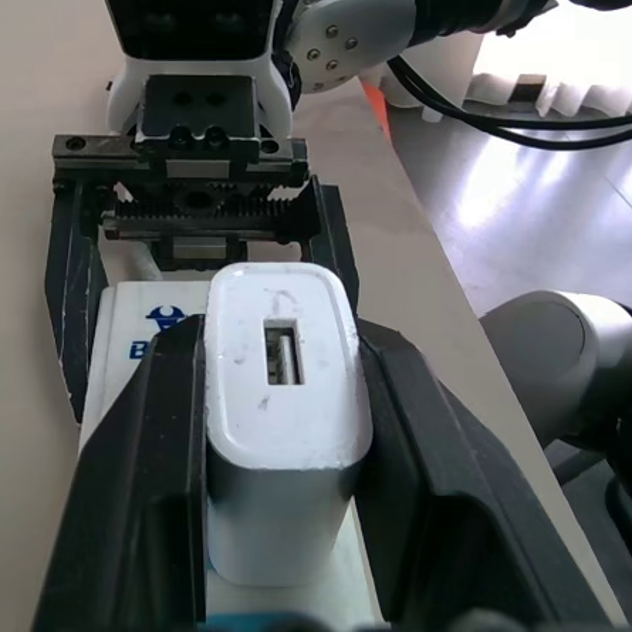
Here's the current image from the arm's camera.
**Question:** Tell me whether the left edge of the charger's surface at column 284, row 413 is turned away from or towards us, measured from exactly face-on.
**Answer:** Towards.

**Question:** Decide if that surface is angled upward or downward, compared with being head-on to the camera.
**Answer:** Up.

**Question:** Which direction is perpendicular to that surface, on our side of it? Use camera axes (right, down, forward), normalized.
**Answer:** (0.16, -0.67, -0.72)

